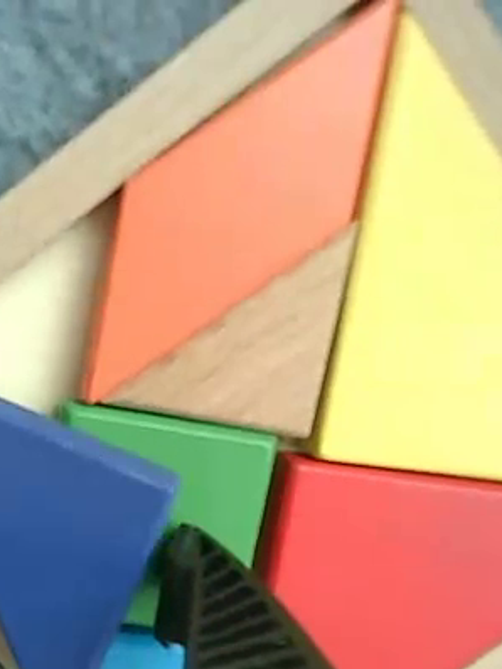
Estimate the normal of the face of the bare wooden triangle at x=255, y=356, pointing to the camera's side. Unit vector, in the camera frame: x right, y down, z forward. [0.30, 0.07, -0.95]
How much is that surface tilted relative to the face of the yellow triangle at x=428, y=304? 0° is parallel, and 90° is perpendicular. 2 degrees
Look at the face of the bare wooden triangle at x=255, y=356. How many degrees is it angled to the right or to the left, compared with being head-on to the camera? To the right by 18 degrees
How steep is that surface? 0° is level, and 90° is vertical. 2 degrees
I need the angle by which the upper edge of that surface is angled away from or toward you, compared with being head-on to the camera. Toward me by 6 degrees
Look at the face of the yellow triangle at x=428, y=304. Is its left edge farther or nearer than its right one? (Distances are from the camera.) Nearer
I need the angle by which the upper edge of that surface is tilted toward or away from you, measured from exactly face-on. Toward me by 2 degrees
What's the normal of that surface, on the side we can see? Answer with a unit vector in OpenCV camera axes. [0.34, 0.06, -0.94]
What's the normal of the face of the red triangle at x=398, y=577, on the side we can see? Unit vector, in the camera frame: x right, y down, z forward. [0.34, 0.09, -0.93]
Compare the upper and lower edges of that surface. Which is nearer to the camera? The upper edge
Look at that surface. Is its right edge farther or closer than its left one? Farther
